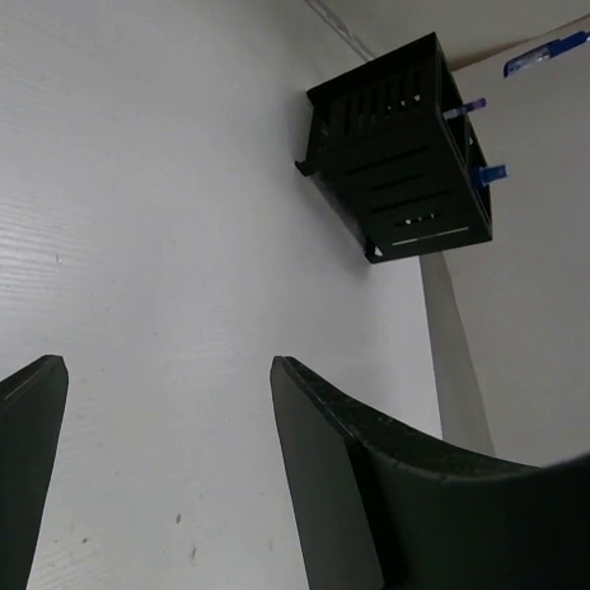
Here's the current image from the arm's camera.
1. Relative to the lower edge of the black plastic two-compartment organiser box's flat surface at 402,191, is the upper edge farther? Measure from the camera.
no
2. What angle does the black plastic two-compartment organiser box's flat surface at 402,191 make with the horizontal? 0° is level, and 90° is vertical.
89 deg
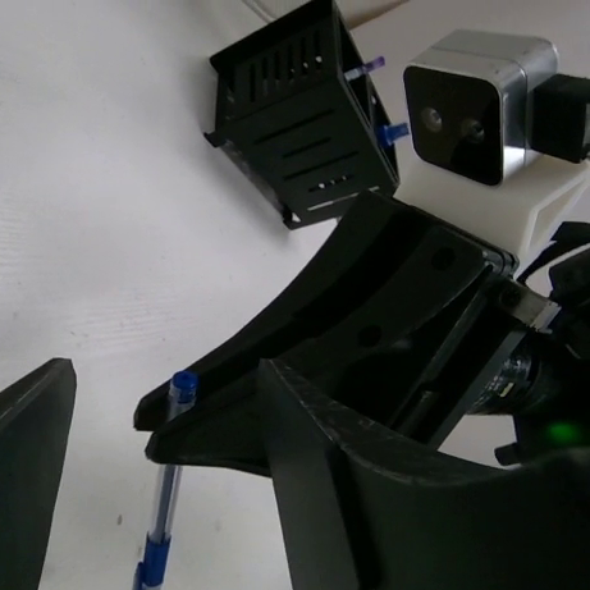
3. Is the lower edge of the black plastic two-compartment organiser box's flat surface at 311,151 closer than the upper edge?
no
